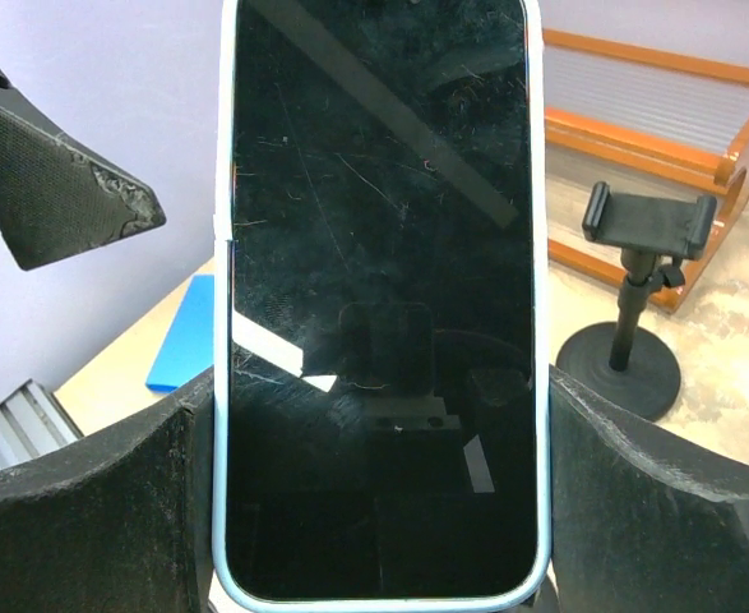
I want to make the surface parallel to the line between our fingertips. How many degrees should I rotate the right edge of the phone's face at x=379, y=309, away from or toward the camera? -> Turn it 1° toward the camera
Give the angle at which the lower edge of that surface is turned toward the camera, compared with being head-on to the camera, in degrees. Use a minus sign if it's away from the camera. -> 5
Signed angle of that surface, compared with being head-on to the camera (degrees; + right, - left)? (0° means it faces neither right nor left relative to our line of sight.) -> 0
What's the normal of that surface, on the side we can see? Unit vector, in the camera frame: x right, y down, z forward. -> (-0.01, -0.10, -1.00)
